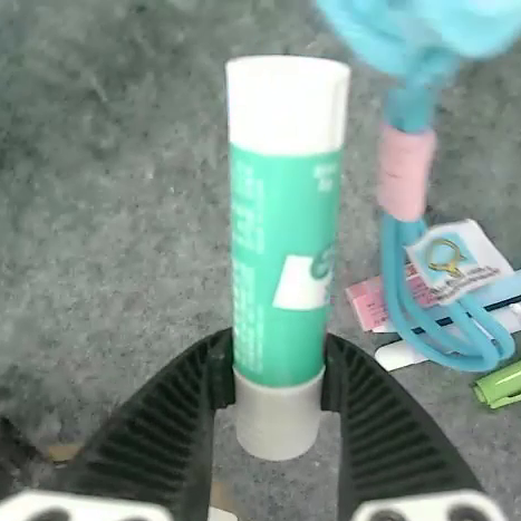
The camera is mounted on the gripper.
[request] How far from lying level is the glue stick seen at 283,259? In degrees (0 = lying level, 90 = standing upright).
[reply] 18 deg.
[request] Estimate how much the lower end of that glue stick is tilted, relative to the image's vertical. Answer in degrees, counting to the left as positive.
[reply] 2
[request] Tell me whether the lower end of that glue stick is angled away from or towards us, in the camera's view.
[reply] Away.
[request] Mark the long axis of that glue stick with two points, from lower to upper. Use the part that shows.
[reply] 276,460 and 289,56
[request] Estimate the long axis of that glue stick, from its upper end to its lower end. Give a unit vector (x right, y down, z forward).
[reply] x=0.00, y=0.85, z=0.53
